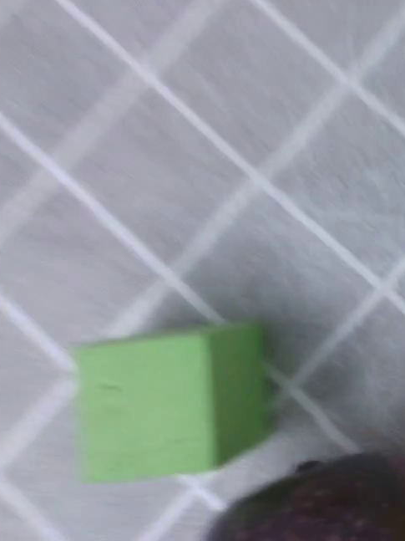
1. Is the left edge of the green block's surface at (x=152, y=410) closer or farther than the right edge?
farther
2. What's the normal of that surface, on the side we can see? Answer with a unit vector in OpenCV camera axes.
x=-0.43, y=-0.04, z=-0.90
